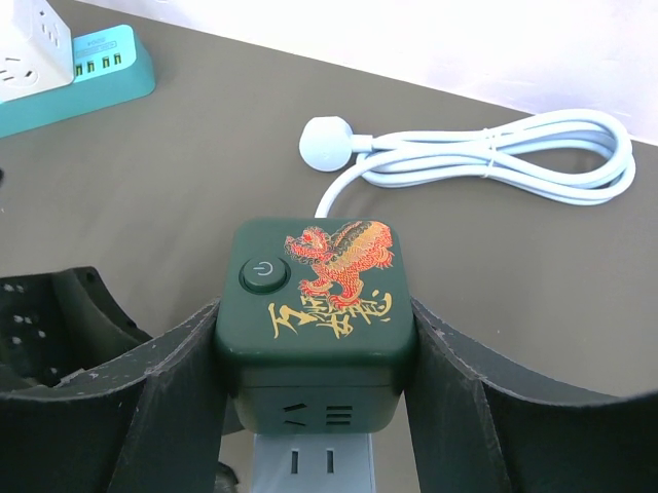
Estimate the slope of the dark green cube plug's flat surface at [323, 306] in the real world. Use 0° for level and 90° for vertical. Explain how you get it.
Normal (right, down, forward): (0.03, -0.54, -0.84)
Up: (-0.08, -0.36, -0.93)
Result: 13 degrees.
